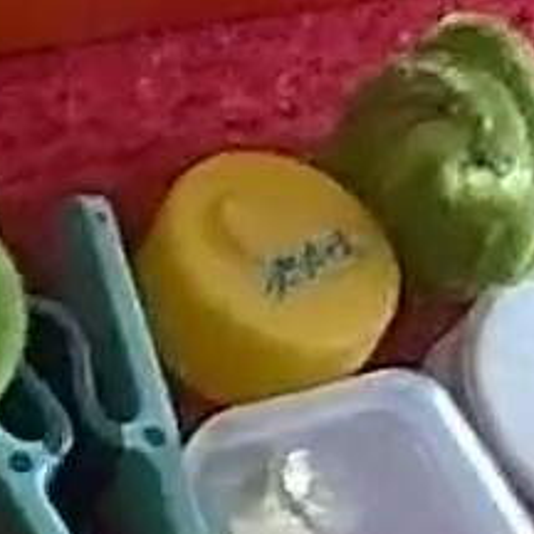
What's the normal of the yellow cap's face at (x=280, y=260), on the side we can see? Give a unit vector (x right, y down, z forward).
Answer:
(0.34, -0.60, -0.73)
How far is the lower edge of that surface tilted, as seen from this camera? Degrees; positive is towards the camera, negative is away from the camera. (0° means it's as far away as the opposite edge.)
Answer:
40
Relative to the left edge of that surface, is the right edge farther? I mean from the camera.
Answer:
yes
